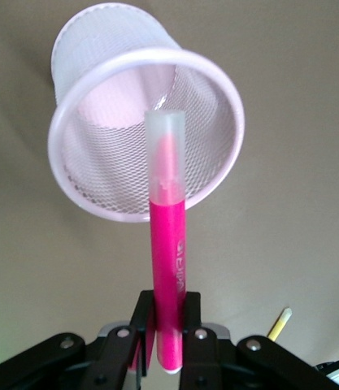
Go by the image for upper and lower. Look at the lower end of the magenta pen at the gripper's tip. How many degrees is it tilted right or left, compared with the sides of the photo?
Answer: 1° right
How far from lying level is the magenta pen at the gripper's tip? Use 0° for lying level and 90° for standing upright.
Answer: 24°
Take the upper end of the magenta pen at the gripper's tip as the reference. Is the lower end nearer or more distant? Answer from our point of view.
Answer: more distant
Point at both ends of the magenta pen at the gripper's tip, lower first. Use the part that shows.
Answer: 170,373 and 167,110
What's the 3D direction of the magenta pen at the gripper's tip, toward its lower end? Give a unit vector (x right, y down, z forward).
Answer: (0.01, 0.95, 0.30)
